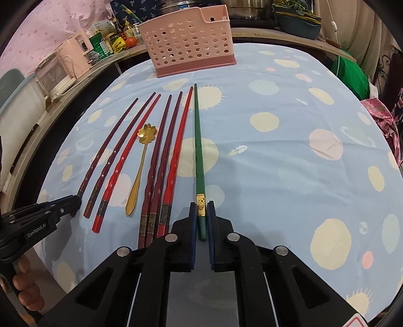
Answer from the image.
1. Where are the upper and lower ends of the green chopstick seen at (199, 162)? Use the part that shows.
(195, 83) and (203, 241)
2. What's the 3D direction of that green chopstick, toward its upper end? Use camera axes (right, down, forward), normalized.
x=-0.05, y=-0.80, z=0.59
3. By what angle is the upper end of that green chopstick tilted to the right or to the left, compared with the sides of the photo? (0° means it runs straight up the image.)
to the left by 3°
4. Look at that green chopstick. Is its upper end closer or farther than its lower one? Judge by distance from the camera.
farther
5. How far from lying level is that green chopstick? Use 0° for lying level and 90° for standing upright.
1°
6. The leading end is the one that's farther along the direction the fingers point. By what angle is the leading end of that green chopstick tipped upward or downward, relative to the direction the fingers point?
upward by 41°
